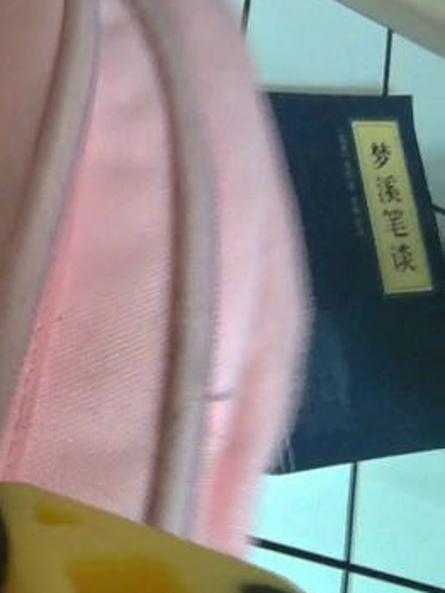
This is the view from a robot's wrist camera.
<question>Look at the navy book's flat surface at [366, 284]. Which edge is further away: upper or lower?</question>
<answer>Upper.</answer>
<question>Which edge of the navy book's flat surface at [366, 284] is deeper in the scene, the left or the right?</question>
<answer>Right.</answer>
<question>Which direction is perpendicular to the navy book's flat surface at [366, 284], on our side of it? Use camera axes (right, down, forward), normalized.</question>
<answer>x=0.67, y=-0.16, z=-0.73</answer>
